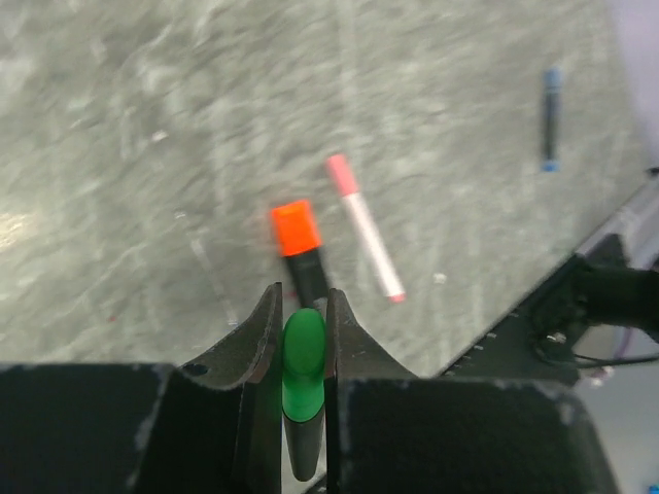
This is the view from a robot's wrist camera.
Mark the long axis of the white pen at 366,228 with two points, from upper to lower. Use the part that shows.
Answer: 334,155 and 398,302
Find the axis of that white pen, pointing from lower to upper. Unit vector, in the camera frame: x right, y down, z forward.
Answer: [-0.41, -0.89, -0.20]
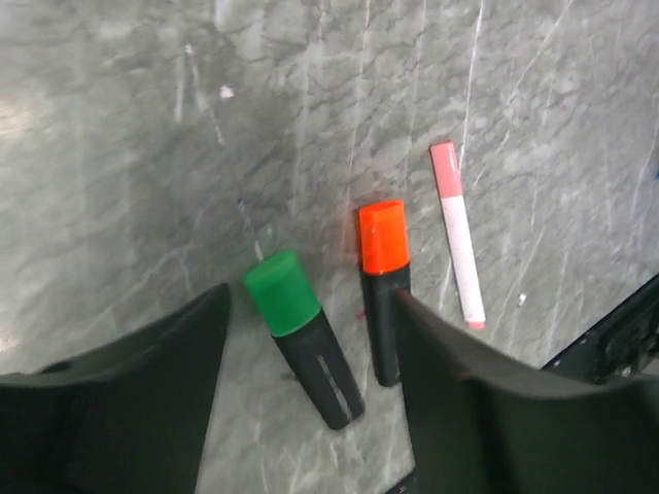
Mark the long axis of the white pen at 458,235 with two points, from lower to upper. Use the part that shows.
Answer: 476,330 and 441,141
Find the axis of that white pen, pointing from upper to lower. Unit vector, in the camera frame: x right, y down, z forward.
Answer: [0.29, 0.88, 0.38]
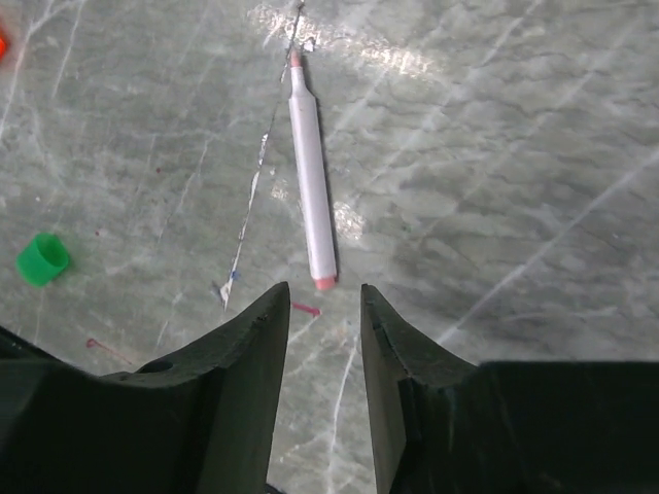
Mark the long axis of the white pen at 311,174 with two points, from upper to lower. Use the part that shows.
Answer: 294,48 and 326,289
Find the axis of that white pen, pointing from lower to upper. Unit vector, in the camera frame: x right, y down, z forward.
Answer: [-0.13, -0.97, -0.22]
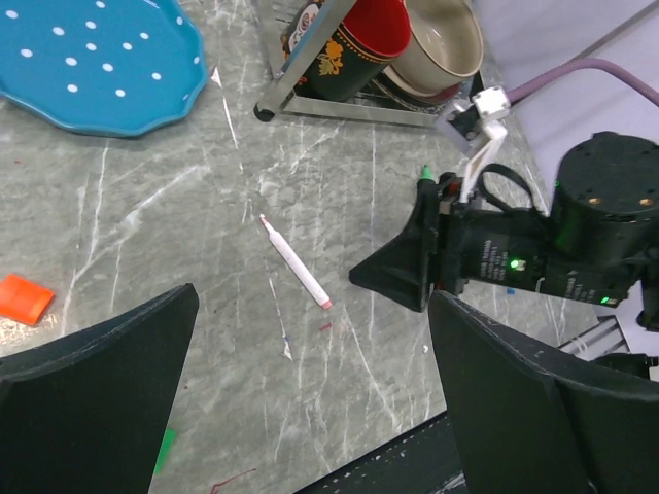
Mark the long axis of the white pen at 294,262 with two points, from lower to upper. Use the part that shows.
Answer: 329,307 and 259,215
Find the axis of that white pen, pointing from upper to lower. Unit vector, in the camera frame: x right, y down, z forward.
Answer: [0.60, 0.80, 0.07]
